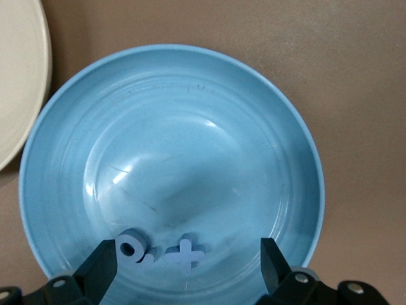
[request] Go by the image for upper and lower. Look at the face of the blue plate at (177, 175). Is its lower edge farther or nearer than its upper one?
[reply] Farther
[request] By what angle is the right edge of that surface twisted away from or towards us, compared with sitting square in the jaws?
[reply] Towards by 3 deg
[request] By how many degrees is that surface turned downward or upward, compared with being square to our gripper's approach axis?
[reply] Down by 1 deg
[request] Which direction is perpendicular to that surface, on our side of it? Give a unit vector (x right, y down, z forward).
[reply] (-0.05, 0.13, -0.99)
